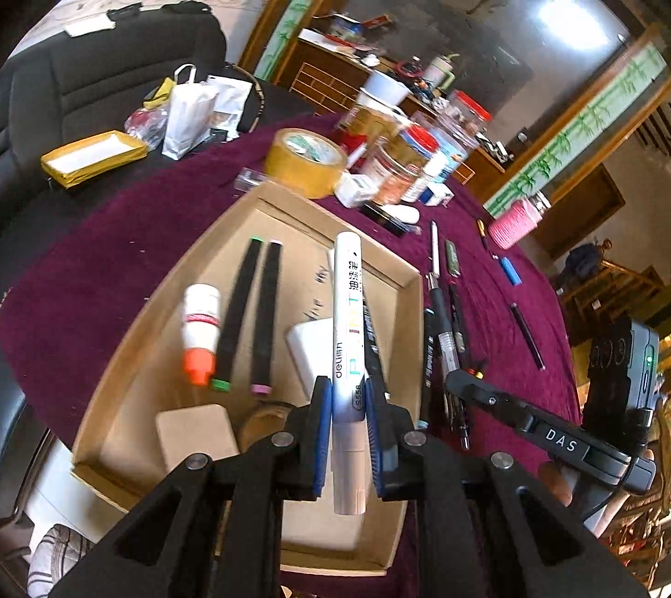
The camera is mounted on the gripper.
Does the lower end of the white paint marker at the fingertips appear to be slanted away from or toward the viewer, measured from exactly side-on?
Toward.

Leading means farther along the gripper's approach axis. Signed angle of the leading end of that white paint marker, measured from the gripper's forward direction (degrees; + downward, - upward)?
-51

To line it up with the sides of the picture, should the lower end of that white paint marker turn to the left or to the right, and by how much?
0 deg.

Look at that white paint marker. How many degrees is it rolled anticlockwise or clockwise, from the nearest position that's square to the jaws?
0 deg.

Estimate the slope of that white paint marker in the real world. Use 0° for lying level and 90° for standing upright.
9 deg.

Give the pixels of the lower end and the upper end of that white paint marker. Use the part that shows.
(348, 515) and (348, 232)

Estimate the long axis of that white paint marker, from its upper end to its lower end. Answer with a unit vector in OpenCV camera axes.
x=-0.02, y=0.90, z=-0.44

